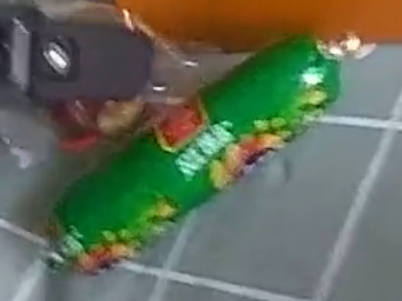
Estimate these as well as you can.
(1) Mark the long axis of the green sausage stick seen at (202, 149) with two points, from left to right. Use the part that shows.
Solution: (55, 265) and (356, 39)
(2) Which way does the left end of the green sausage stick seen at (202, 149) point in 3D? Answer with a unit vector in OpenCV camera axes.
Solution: x=-0.82, y=0.57, z=0.11
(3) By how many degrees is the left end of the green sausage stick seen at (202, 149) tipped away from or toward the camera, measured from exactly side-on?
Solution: away from the camera by 7 degrees
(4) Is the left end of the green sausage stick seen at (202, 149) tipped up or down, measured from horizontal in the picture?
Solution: down
